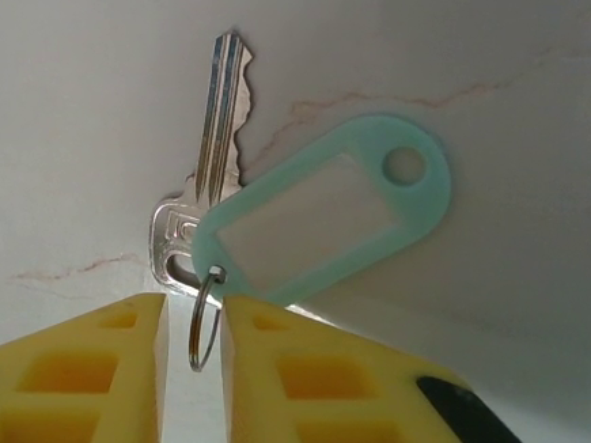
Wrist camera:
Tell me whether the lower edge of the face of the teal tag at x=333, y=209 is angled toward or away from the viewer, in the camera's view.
Away
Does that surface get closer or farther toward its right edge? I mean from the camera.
Closer
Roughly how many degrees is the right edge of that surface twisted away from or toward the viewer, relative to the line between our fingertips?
25° toward
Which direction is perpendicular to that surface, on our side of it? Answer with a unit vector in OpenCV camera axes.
(-0.25, 0.34, -0.91)
